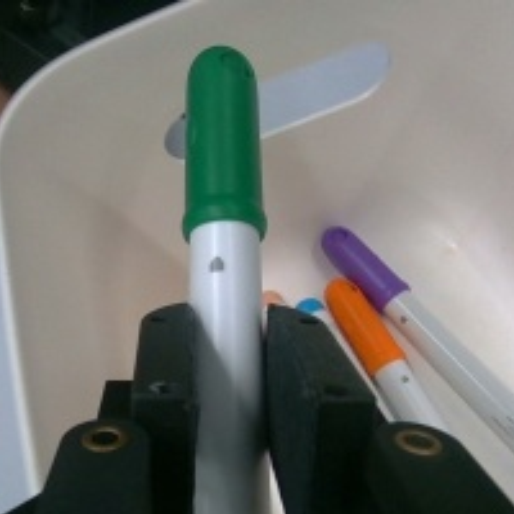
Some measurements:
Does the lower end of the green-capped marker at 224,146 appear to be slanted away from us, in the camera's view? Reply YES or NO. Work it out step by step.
Ends: lower 225,238; upper 223,47
Axis, upper to lower (right, down, forward): x=0.03, y=0.91, z=-0.41
Result: NO
